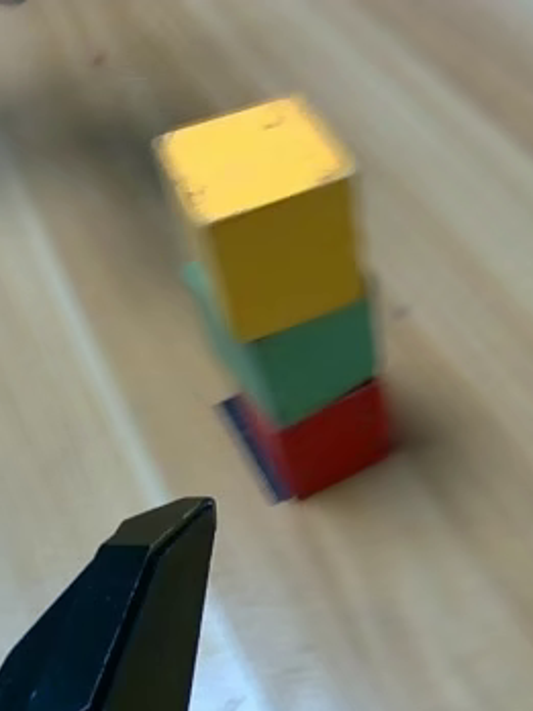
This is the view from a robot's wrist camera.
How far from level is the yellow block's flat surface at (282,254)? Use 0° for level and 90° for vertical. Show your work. Normal (right, down, forward): x=0.35, y=0.58, z=-0.74
Up: x=-0.17, y=-0.69, z=-0.70
Result: 86 degrees
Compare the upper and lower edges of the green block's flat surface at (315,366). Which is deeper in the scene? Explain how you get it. Normal (right, down, forward): x=0.50, y=0.52, z=-0.69
Result: lower
